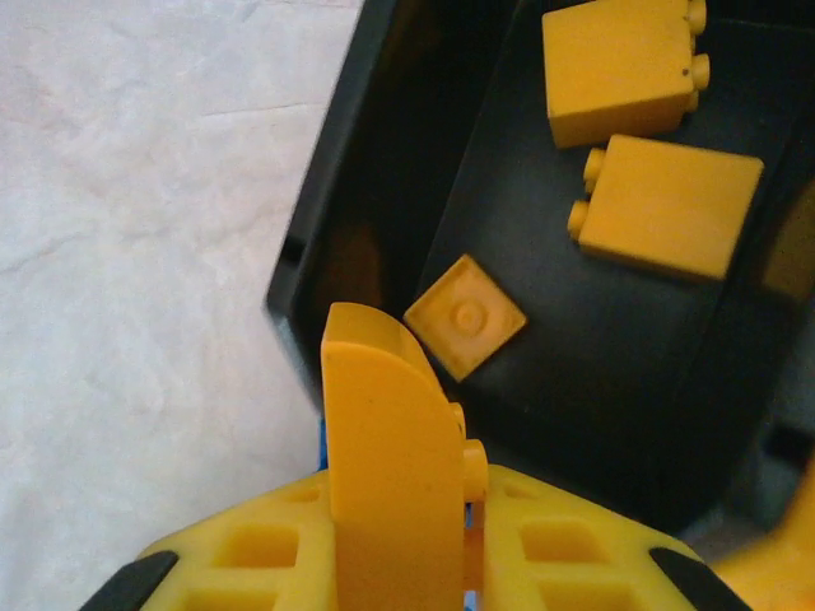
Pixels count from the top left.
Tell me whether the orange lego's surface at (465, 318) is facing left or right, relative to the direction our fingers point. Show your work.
Normal (right, down, forward): x=-0.30, y=-0.04, z=-0.95
Fingers: x=-0.01, y=-0.44, z=0.90
Result: left
